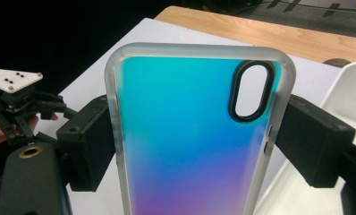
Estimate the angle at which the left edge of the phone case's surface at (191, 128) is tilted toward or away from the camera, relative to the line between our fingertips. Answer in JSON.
{"direction": "none", "degrees": 0}

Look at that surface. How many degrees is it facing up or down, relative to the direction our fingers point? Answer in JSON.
{"direction": "down", "degrees": 7}

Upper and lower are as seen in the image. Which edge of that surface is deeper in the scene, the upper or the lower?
The lower edge

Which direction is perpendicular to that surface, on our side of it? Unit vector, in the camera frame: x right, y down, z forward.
x=-0.01, y=0.42, z=-0.91

